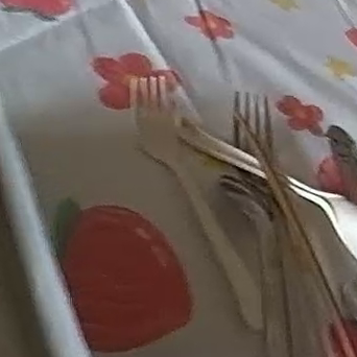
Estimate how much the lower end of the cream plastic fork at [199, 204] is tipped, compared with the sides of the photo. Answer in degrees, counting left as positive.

-28

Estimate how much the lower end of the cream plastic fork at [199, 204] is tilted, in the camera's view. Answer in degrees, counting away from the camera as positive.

-30

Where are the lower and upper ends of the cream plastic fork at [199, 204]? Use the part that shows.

[263, 329] and [129, 82]

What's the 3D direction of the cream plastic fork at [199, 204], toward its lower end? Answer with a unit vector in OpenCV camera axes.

[0.41, 0.75, -0.52]

